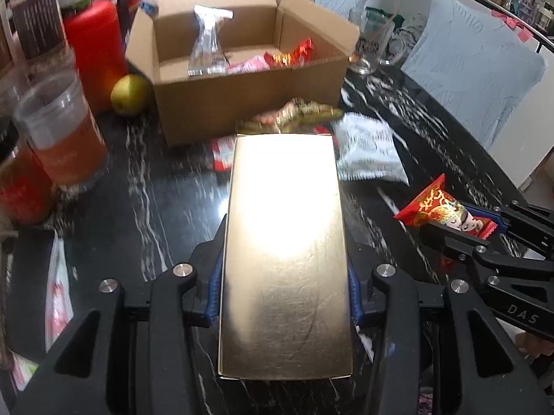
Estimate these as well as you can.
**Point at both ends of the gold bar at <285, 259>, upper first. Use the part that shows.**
<283, 134> and <285, 381>

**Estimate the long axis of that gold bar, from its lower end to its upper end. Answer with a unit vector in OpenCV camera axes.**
(0.00, -0.92, 0.39)

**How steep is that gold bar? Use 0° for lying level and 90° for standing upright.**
9 degrees

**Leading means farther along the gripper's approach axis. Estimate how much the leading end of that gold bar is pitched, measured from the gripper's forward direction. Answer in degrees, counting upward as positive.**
40

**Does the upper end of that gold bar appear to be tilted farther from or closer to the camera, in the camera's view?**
farther

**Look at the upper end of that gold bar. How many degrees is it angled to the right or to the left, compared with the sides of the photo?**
1 degree left

